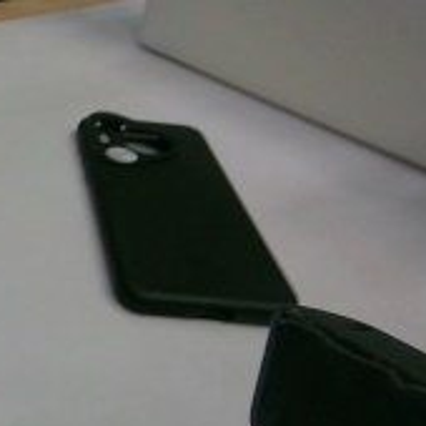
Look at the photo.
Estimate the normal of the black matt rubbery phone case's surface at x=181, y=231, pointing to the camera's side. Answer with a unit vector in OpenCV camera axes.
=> [0.35, -0.79, -0.50]
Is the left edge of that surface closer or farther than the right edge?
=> closer
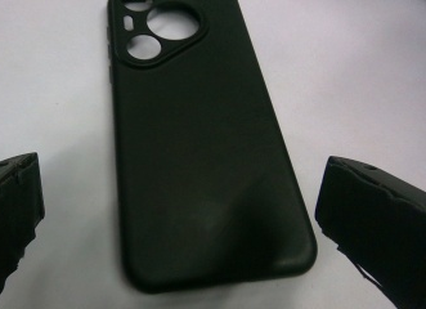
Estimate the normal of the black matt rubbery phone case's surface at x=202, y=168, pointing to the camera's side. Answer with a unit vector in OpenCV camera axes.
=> [0.22, -0.38, -0.90]
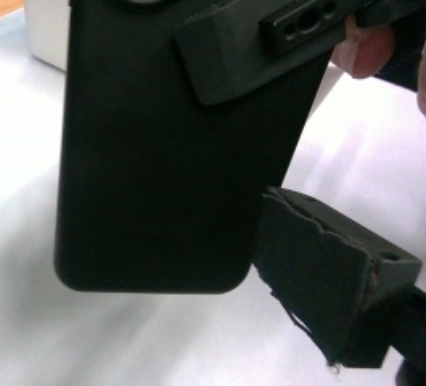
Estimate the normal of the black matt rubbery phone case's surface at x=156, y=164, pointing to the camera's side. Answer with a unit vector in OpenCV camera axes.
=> [0.33, 0.43, -0.84]
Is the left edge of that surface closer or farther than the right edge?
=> closer
